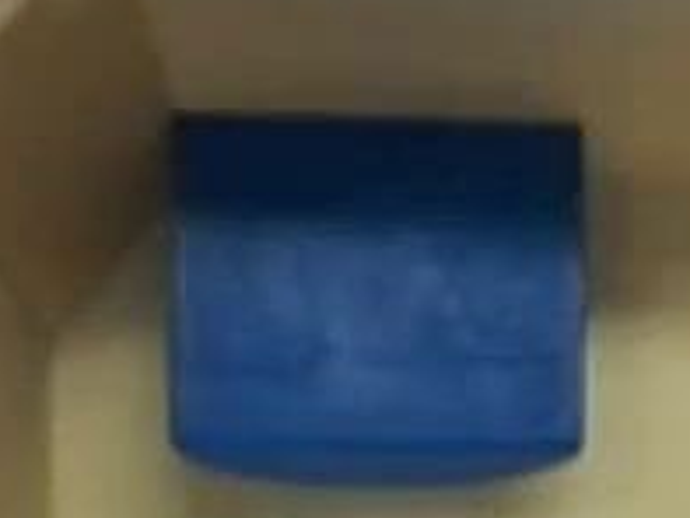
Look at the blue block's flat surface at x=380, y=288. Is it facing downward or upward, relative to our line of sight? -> Up.
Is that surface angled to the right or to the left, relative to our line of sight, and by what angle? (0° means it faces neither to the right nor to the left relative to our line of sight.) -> 1° right.
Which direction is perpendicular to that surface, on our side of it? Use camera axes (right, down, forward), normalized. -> [0.01, -0.16, -0.99]
